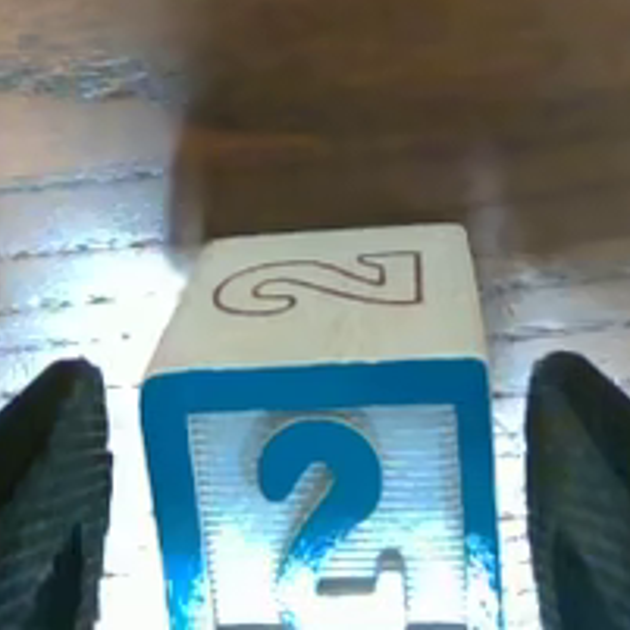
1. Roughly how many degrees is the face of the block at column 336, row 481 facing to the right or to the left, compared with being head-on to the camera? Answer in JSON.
{"direction": "left", "degrees": 4}
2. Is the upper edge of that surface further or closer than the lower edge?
Closer
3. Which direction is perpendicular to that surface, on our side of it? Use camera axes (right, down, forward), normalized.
x=-0.08, y=0.34, z=-0.93
